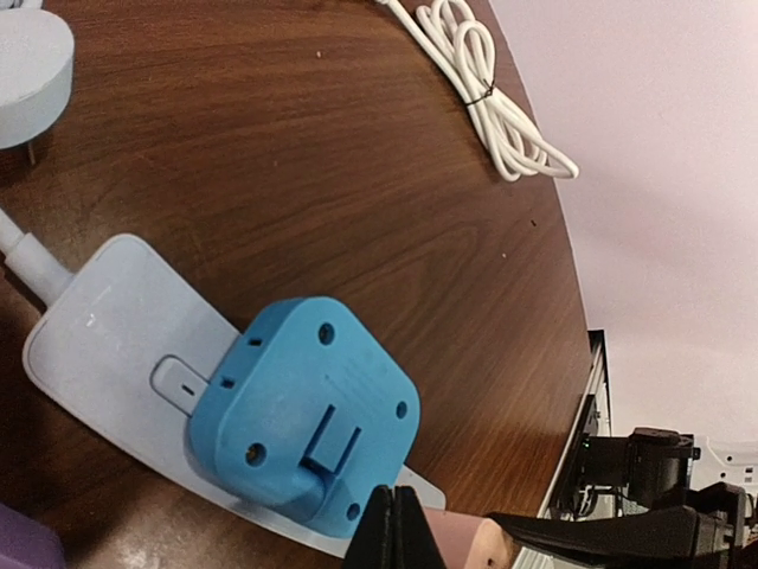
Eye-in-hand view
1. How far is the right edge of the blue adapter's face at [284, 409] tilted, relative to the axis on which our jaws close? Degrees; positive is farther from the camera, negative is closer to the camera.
49
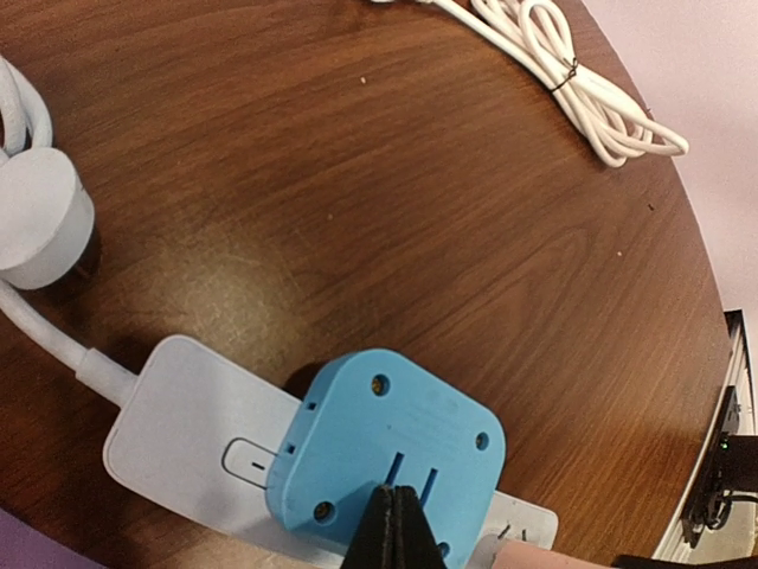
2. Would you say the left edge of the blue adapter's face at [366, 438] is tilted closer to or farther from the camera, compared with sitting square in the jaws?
Closer to the camera
